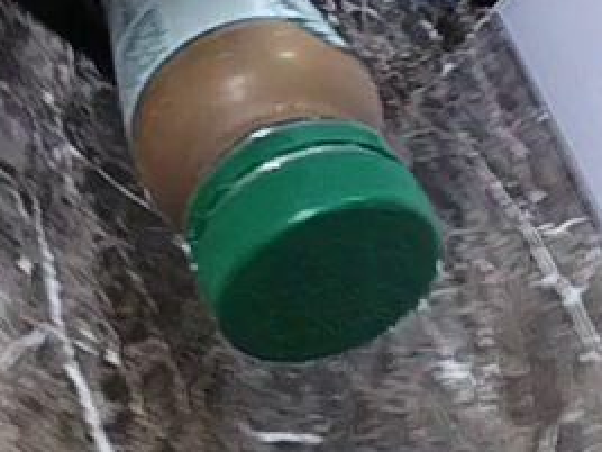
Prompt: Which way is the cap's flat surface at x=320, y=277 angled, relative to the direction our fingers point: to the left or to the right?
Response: Right.

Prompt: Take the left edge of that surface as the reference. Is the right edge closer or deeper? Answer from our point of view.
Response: Deeper.

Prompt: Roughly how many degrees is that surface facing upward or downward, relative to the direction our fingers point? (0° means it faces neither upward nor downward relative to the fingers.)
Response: 2 deg up.

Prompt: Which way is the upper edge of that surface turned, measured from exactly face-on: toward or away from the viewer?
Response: Toward.

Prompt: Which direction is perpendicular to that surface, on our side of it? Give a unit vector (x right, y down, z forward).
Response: x=0.29, y=0.68, z=-0.67

